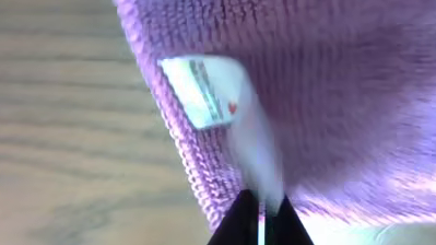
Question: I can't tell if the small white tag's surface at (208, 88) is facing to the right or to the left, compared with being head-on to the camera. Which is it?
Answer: To the left.

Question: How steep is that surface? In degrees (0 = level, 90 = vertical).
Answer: 1°.

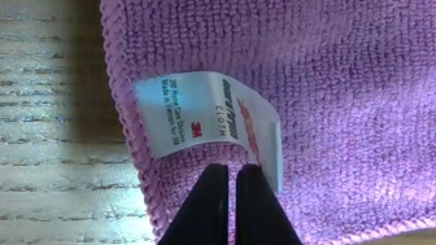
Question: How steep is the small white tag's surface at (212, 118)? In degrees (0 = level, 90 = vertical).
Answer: 6°.

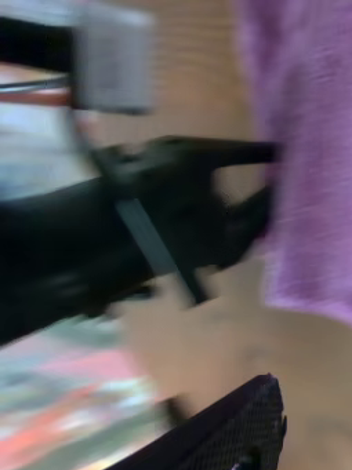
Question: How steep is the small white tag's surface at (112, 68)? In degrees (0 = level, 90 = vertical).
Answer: 82°.

